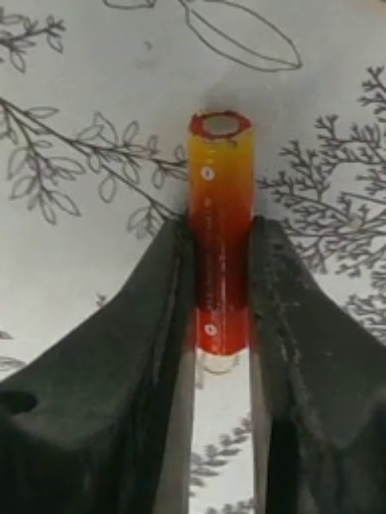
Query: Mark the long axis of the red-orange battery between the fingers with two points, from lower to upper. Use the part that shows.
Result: (221,356) and (222,111)
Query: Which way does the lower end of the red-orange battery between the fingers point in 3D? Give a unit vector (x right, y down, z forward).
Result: [0.01, 0.81, 0.59]
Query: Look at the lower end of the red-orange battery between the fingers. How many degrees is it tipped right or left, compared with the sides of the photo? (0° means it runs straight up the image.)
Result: 0 deg
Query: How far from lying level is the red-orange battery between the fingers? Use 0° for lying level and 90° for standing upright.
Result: 3 deg
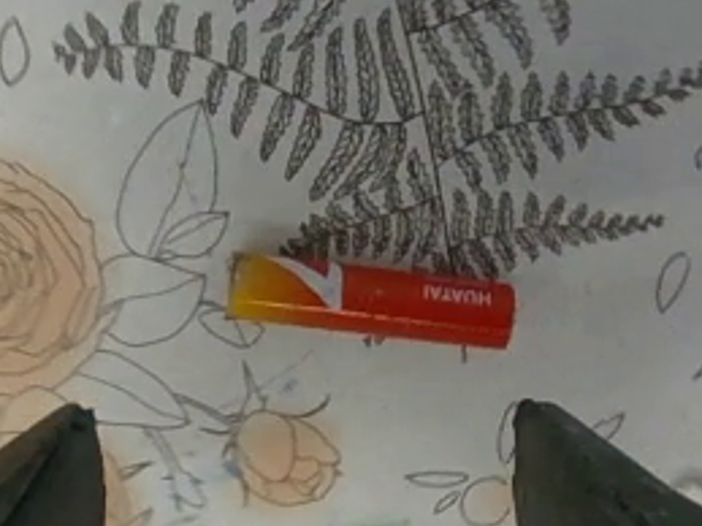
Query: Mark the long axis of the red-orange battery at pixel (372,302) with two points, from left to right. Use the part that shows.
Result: (231,285) and (514,318)
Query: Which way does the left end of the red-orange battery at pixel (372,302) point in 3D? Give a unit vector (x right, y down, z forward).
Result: [-0.99, -0.12, -0.07]
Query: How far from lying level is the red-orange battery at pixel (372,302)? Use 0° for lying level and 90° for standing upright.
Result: 1 deg
